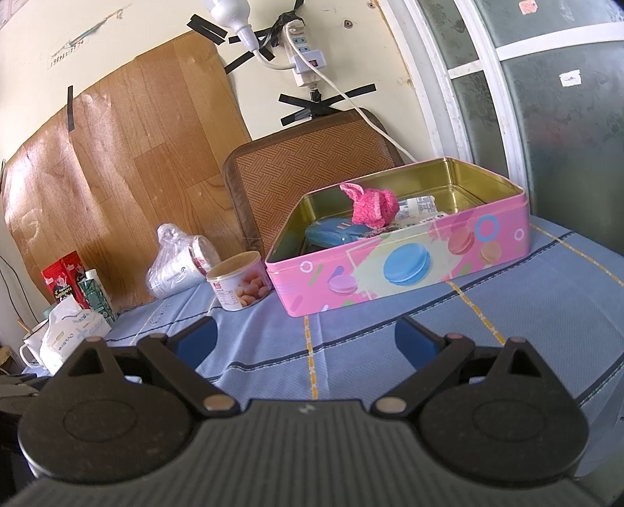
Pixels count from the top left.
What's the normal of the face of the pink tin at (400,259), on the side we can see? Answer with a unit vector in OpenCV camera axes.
x=-0.13, y=0.39, z=-0.91
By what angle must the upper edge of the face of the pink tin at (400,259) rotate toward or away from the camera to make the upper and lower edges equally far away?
Turn it away from the camera by 25 deg.
